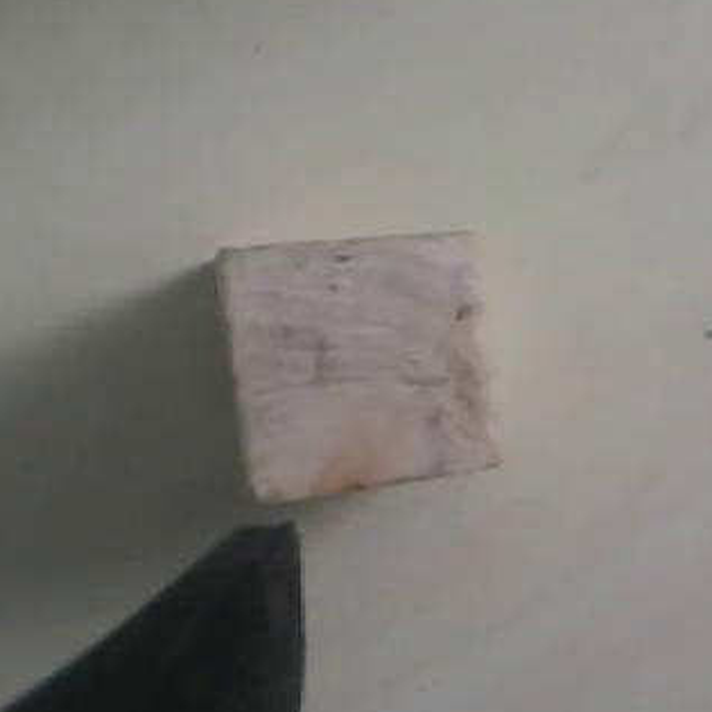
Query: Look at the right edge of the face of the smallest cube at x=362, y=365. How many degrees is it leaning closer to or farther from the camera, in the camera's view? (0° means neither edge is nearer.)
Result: 7° farther
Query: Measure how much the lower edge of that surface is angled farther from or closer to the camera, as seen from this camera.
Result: 3° farther
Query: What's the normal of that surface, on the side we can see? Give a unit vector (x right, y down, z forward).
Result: [0.12, 0.05, -0.99]
